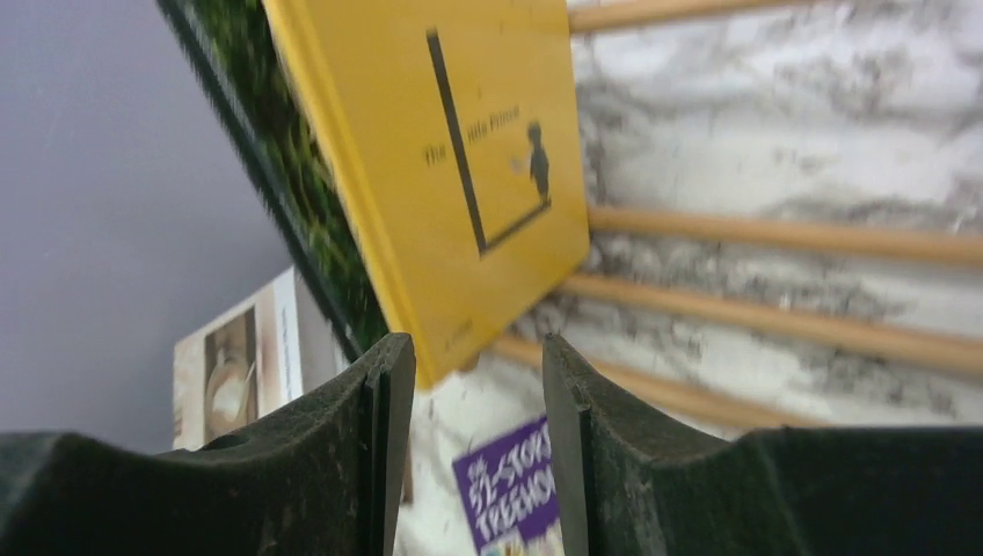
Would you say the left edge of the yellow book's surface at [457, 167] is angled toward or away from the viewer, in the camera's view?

Toward the viewer

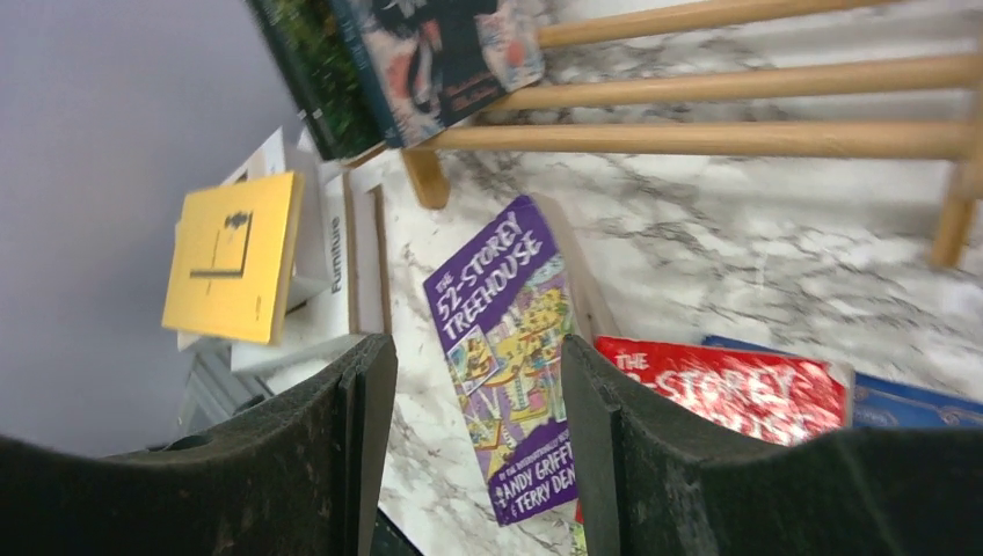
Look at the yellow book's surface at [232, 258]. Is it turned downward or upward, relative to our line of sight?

Upward

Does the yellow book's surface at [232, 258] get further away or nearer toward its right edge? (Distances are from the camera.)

Nearer

